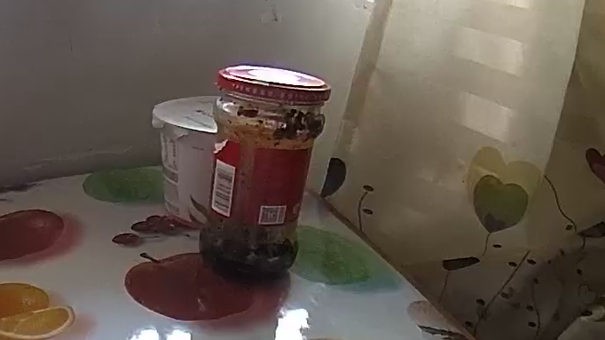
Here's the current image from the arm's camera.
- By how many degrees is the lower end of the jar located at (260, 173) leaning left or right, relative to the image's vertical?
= Left by 9°
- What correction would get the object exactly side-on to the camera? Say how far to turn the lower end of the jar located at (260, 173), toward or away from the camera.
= Turn it toward the camera by 19°
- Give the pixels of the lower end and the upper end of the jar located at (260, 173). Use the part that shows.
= (244, 280) and (277, 67)
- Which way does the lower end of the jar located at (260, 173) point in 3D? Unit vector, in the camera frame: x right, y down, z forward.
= [-0.18, 0.94, 0.30]
